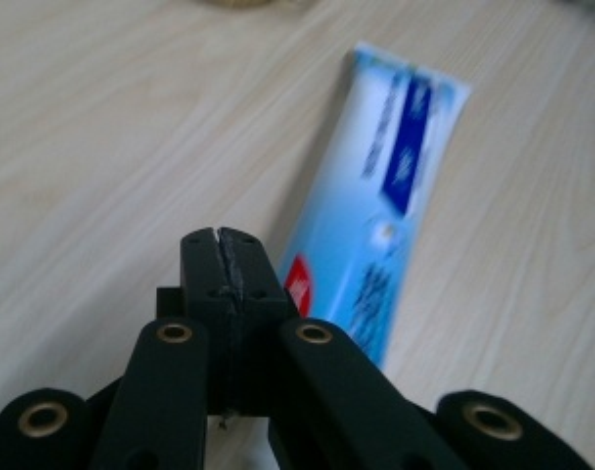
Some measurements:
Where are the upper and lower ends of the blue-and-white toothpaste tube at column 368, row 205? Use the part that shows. column 422, row 50 and column 320, row 342
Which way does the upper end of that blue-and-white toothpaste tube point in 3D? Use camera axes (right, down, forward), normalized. (0.32, -0.78, 0.54)
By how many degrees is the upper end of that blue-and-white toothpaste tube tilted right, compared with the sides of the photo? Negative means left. 19
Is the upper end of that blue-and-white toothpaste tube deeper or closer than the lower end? deeper
